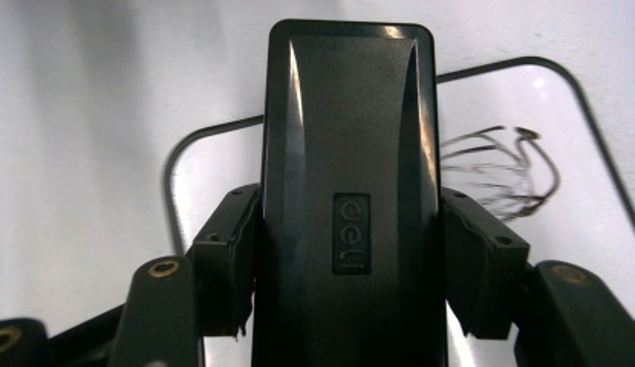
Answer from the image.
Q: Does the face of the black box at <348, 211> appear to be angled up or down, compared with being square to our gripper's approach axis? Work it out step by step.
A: Normal (right, down, forward): x=0.02, y=-0.14, z=-0.99
Fingers: x=-0.03, y=-0.31, z=0.95
Result: up
